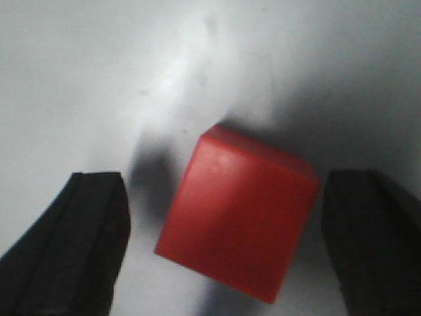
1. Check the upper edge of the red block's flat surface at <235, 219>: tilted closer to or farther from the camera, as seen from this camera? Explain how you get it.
Normal (right, down, forward): (-0.13, 0.11, -0.99)
Result: closer
